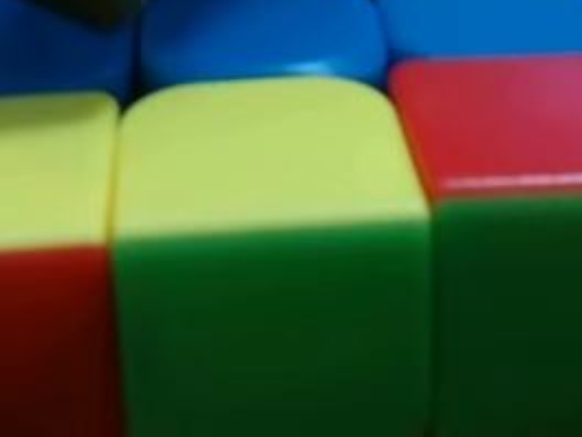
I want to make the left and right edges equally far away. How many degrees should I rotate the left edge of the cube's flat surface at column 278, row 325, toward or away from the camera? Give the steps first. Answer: Normal (right, down, forward): (0.12, 0.46, -0.88)
Result: Turn it away from the camera by 7 degrees
